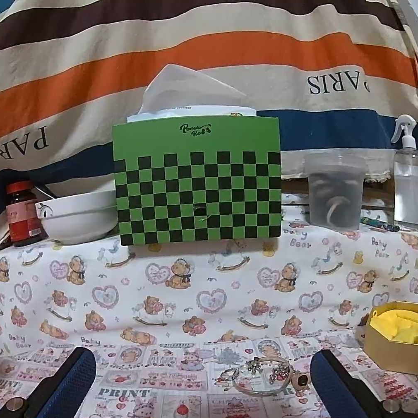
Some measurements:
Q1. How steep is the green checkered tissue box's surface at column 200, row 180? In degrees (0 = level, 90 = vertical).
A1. 87°

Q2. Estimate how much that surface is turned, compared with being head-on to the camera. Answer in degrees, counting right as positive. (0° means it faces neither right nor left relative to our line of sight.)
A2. 2

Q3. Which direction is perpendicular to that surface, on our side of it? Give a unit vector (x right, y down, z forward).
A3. x=0.07, y=0.11, z=-0.99

